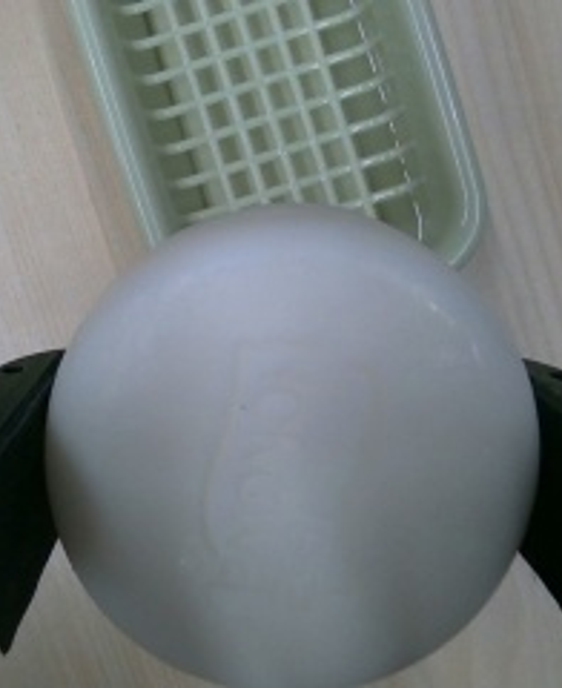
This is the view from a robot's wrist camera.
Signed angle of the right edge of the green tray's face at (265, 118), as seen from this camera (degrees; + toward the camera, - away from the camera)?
-3
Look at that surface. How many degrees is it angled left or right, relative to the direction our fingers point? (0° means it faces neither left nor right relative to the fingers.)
2 deg left.
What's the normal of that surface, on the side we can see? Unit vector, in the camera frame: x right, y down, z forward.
x=0.07, y=0.08, z=-0.99
